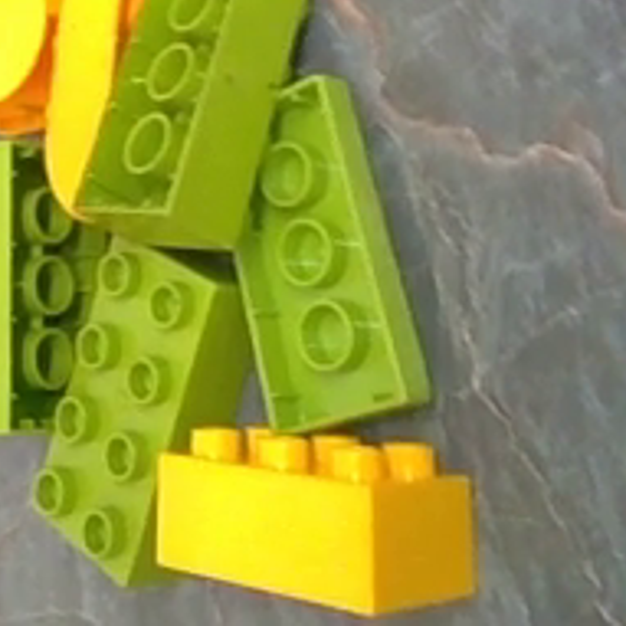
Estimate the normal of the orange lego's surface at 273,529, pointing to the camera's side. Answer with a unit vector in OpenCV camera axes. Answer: (-0.59, 0.01, -0.80)
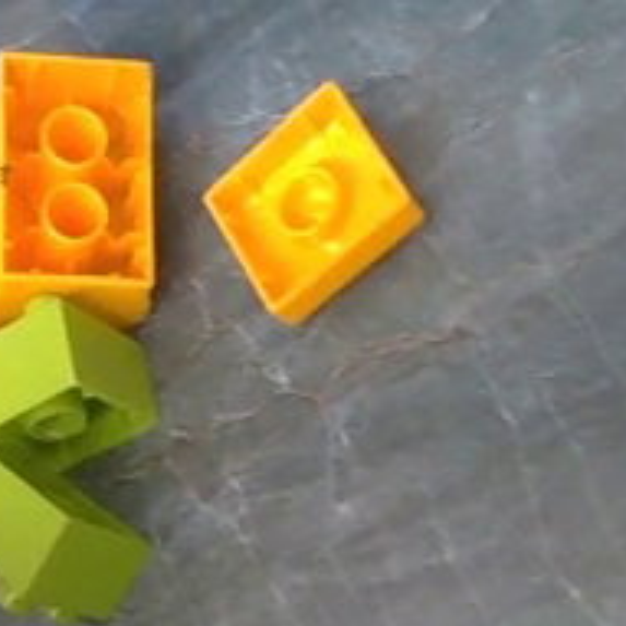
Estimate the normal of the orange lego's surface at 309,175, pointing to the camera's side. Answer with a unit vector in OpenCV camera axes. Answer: (-0.44, -0.25, -0.86)
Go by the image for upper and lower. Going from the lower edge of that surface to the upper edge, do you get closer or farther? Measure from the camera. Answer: farther
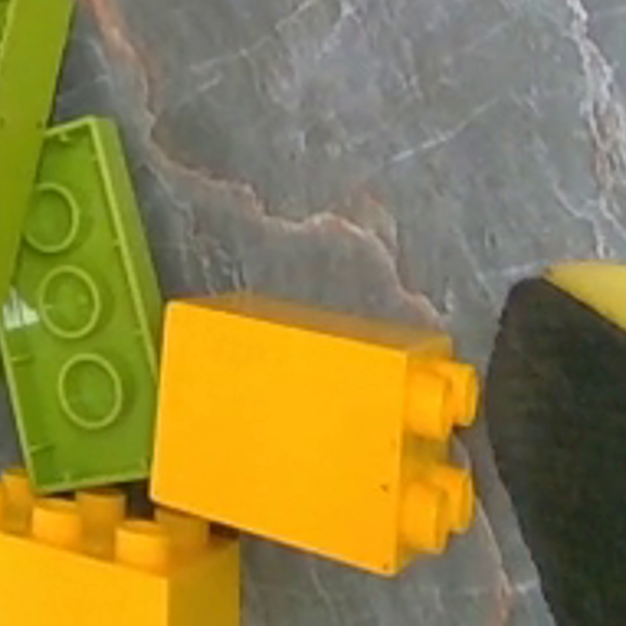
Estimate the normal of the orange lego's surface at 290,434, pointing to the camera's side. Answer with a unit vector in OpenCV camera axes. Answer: (-0.30, 0.09, -0.95)
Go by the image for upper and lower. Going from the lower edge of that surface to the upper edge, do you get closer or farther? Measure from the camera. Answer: closer
